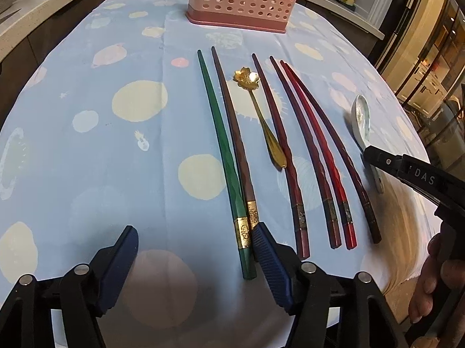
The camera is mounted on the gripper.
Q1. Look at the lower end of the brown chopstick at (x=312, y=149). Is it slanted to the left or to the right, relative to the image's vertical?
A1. To the right.

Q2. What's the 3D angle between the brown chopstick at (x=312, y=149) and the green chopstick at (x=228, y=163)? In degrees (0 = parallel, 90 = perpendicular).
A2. 5 degrees.

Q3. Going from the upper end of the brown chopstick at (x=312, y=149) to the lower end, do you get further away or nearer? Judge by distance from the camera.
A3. Nearer.

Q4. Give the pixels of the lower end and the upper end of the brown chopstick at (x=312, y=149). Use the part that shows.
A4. (x=336, y=247) and (x=270, y=56)

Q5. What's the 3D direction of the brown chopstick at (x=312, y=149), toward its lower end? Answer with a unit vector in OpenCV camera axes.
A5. x=0.11, y=0.89, z=-0.45

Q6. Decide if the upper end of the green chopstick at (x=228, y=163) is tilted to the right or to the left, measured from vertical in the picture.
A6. To the left.

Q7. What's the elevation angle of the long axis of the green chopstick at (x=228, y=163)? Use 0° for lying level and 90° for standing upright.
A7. 1 degree.

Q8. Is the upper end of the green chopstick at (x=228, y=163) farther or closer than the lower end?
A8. Farther.

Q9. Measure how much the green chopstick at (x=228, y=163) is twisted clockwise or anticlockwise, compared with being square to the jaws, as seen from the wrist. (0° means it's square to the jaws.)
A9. Anticlockwise by 9 degrees.

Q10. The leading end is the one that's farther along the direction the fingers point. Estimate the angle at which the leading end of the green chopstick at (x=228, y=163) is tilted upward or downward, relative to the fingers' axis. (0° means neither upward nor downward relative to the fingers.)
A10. Upward by 46 degrees.

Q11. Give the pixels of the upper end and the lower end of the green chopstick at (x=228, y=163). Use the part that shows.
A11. (x=198, y=50) and (x=250, y=279)

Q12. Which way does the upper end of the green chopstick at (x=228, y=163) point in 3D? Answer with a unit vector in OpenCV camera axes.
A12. x=-0.20, y=-0.88, z=0.43

